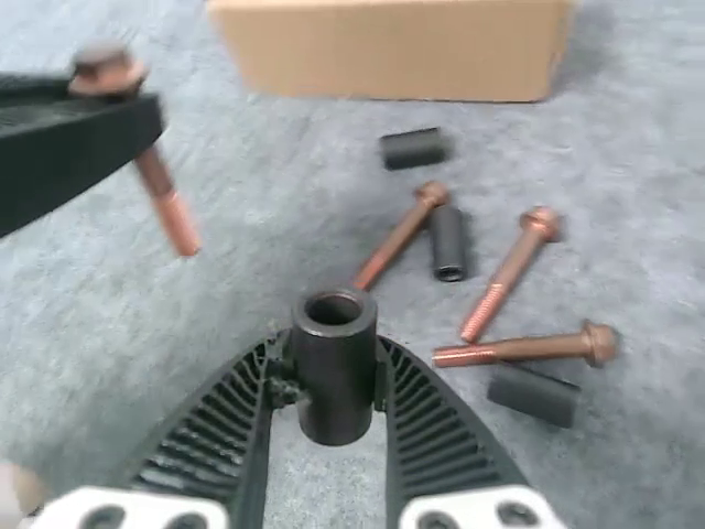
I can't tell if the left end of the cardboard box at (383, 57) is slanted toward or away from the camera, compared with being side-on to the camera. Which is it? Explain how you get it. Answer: Ends: left (211, 51); right (561, 63)
Axis, right to left (right, down, forward): [-0.98, -0.11, 0.18]
Result: Away from the camera.
